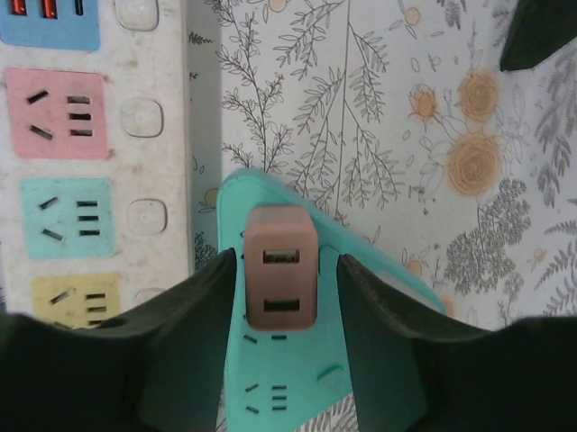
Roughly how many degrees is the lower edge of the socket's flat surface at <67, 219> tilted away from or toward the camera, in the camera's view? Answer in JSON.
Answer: {"direction": "away", "degrees": 13}
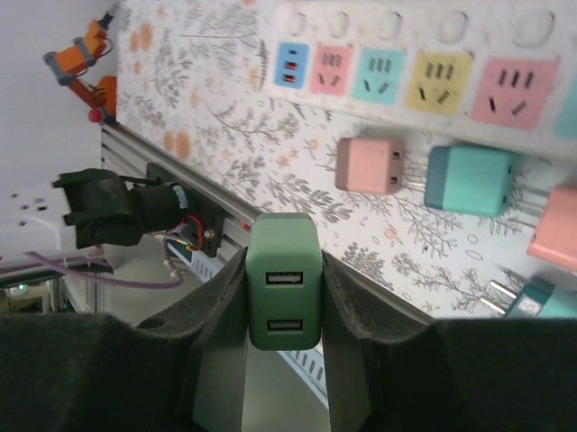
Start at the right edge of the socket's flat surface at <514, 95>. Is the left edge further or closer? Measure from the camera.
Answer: further
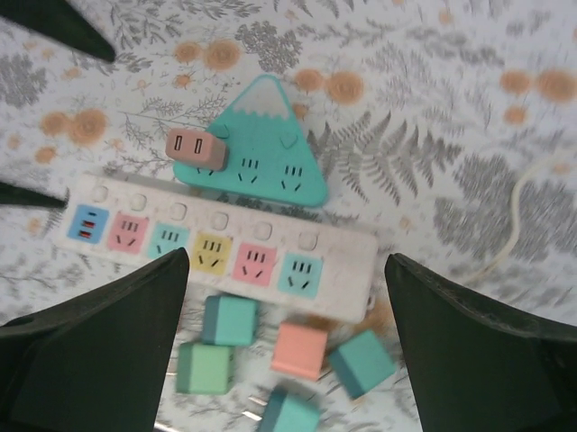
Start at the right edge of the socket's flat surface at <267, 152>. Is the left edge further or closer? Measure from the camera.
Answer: further
